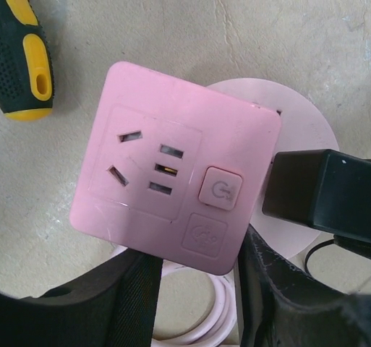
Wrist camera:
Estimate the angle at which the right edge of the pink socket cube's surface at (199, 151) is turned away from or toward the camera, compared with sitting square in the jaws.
1° toward the camera
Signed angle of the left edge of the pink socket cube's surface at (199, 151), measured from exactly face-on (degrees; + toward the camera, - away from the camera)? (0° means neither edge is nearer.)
-4
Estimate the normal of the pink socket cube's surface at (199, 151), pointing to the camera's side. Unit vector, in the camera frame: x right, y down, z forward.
[-0.11, 0.12, -0.99]
